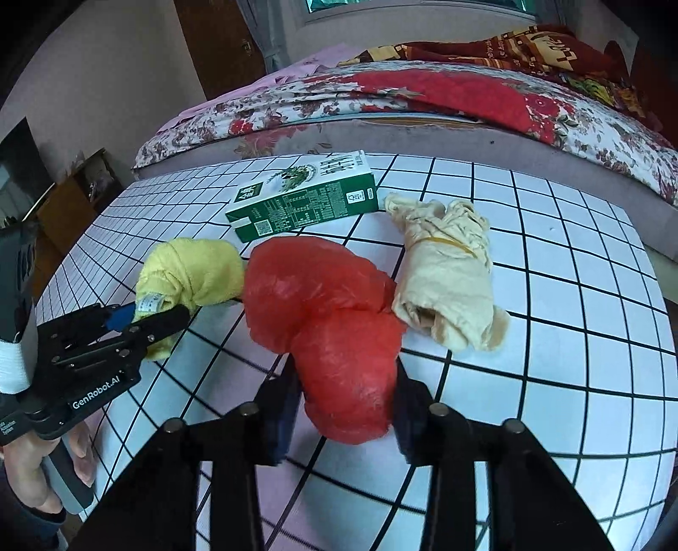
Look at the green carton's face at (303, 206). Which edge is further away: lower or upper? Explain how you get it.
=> Normal (right, down, forward): (0.03, 0.70, -0.71)
Result: Lower
